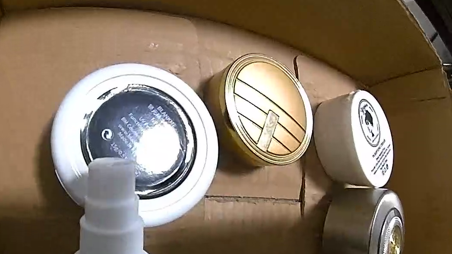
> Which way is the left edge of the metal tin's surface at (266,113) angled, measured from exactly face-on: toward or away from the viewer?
Toward
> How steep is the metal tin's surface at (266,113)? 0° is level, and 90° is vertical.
2 degrees
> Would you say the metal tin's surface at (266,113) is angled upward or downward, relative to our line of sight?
Up
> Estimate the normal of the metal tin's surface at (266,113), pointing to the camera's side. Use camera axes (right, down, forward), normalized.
[0.49, -0.18, -0.85]
